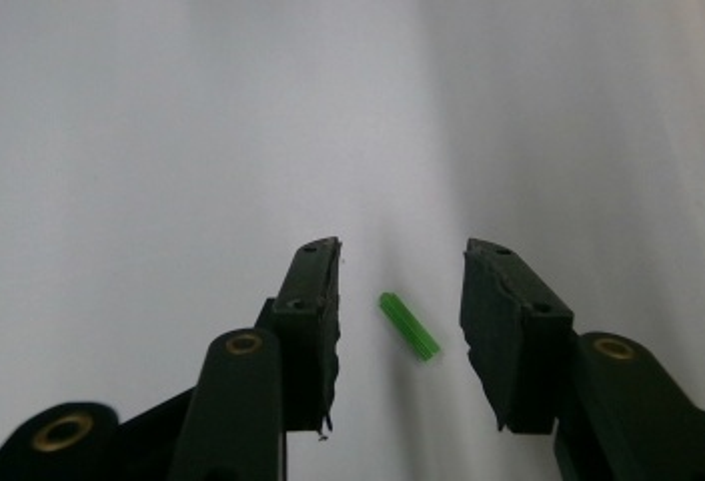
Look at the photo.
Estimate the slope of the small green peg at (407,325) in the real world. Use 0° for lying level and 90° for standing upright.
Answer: 2 degrees
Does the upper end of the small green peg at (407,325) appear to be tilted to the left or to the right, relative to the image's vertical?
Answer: left
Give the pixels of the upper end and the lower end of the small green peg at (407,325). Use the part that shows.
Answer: (382,294) and (432,357)
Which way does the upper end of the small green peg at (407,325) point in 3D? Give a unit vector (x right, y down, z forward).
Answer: x=-0.60, y=-0.76, z=0.25
